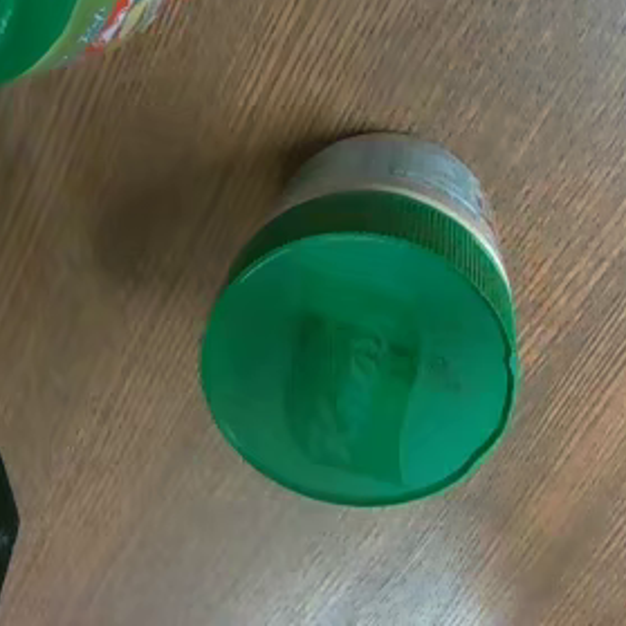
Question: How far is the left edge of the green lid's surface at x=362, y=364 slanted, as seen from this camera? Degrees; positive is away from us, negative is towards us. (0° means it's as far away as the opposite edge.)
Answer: 6

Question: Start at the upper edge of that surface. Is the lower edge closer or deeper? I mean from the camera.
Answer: deeper

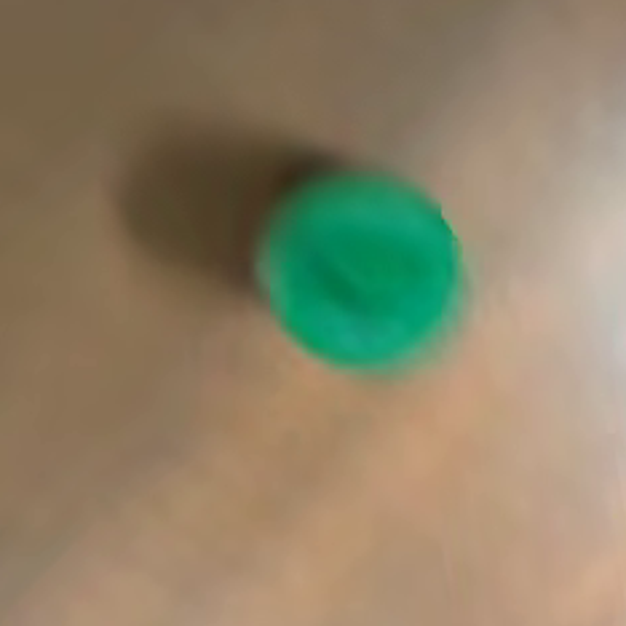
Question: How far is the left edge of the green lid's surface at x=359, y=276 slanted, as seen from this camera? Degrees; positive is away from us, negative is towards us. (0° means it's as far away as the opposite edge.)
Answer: -3

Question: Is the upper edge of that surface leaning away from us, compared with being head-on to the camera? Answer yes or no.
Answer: no

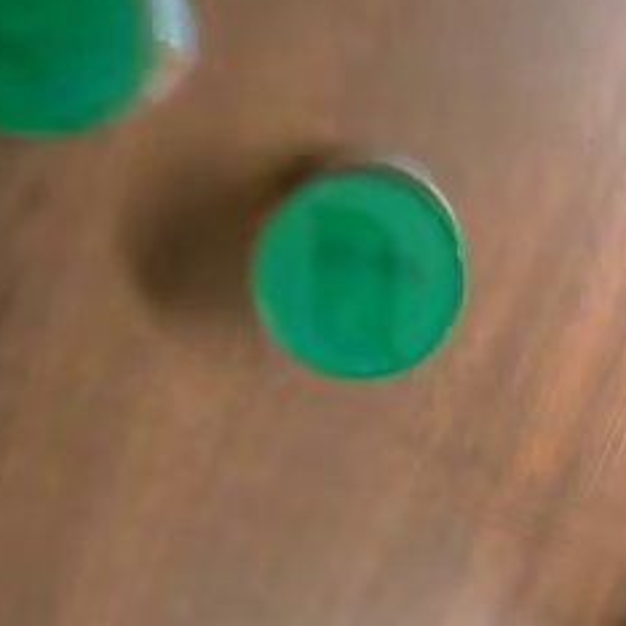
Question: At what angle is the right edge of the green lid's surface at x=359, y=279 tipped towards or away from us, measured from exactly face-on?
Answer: 2° towards us

